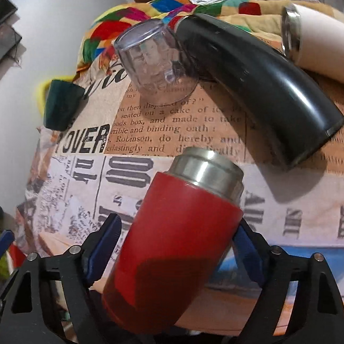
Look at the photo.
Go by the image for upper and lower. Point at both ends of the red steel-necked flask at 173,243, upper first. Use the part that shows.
216,152 and 123,328
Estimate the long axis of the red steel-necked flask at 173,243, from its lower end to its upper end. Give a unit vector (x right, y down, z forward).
x=0.43, y=-0.90, z=0.11
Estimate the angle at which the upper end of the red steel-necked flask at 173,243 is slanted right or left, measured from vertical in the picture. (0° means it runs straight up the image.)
28 degrees right.
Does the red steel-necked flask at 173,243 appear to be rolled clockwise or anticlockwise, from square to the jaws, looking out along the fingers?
Clockwise.
